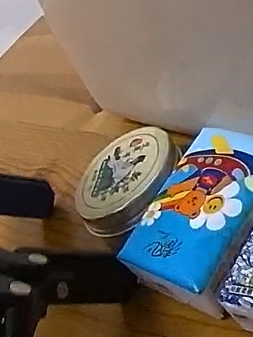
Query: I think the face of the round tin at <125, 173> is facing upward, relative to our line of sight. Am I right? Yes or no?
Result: yes
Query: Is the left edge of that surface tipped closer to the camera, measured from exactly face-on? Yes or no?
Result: no
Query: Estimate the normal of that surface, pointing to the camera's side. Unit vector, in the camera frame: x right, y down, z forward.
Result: (-0.53, -0.69, -0.49)
